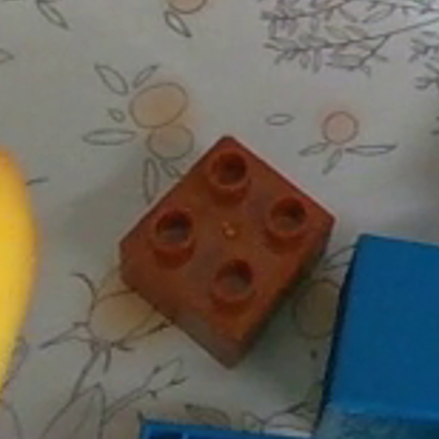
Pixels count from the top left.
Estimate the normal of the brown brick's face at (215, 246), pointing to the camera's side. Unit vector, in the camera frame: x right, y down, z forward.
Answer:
x=0.00, y=-0.32, z=-0.95
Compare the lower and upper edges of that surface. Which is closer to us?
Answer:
the lower edge
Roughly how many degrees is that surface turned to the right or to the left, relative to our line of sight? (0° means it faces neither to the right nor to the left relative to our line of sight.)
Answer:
0 deg
